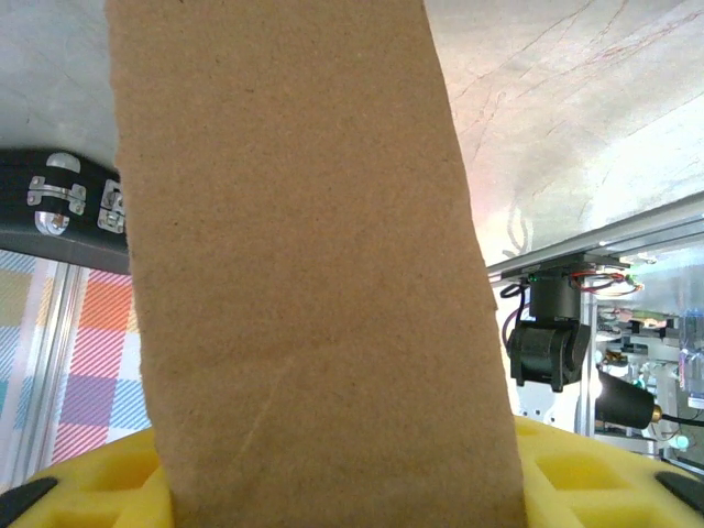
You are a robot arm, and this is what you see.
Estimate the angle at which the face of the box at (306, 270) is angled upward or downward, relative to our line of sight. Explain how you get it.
Normal (right, down, forward): x=0.07, y=-0.12, z=-0.99
Result: Upward by 6°.
